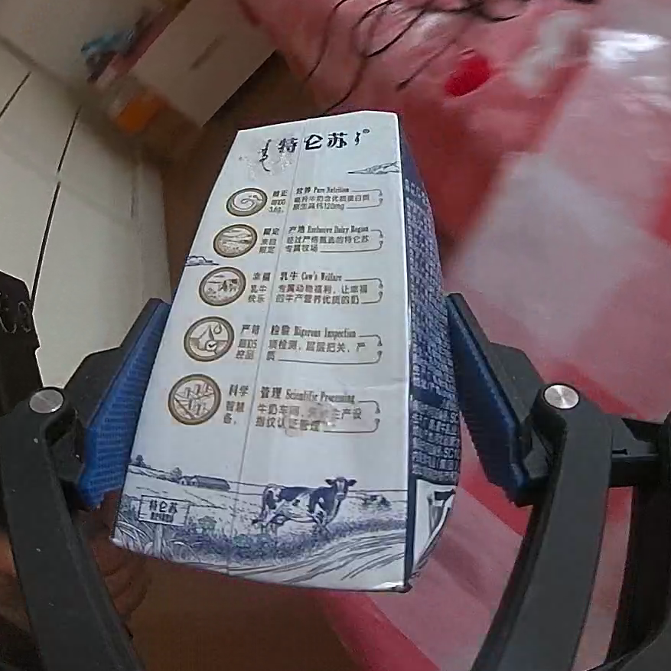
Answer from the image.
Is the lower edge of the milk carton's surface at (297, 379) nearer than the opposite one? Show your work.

Normal (right, down, forward): [-0.20, -0.48, -0.86]
Result: Yes

